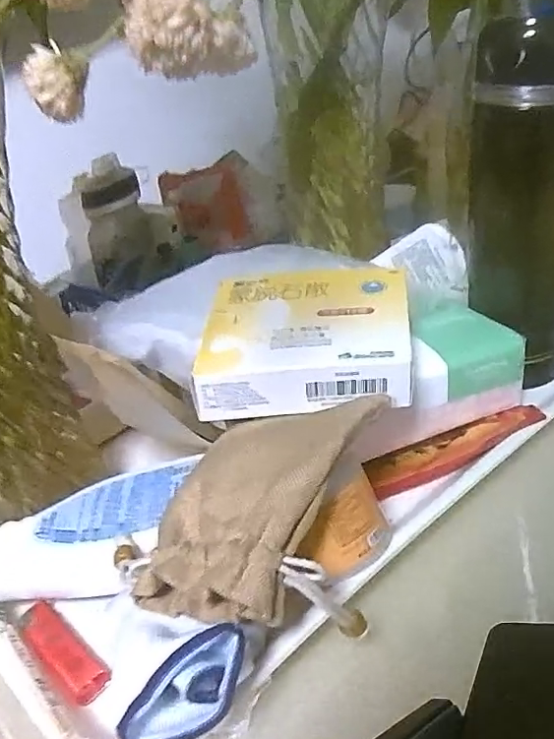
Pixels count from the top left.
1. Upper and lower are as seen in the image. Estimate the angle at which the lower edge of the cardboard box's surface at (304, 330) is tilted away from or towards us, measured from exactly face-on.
Towards by 58°.
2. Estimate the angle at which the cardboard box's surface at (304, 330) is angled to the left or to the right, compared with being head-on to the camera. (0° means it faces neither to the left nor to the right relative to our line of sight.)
Left by 8°.
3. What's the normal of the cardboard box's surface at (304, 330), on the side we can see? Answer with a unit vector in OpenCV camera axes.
(-0.11, -0.82, -0.57)
